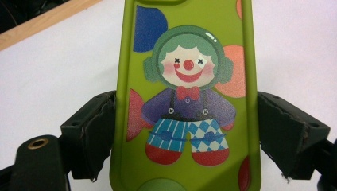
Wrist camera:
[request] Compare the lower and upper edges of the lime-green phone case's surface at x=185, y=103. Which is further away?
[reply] upper
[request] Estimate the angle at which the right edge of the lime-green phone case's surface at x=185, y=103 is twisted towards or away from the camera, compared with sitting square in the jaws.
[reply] towards by 1°
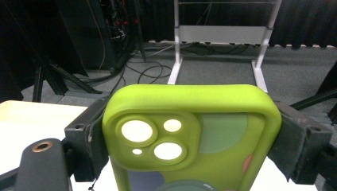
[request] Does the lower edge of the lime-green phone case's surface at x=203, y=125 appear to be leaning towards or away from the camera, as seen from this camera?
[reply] away
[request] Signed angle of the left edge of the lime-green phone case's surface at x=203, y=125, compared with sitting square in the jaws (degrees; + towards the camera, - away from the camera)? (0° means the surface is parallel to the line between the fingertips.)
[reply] 2
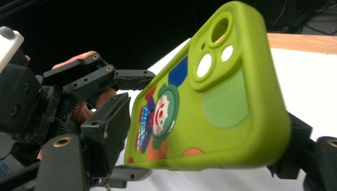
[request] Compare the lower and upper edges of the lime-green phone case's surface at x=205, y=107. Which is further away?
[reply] upper
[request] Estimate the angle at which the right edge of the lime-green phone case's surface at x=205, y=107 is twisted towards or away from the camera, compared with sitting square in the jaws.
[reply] towards by 62°
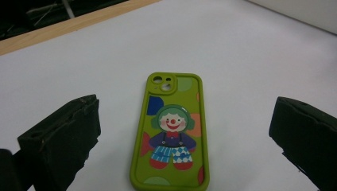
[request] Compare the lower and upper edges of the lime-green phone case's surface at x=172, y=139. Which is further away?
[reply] upper
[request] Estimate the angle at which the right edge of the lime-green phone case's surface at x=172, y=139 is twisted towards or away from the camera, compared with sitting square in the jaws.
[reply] 0°
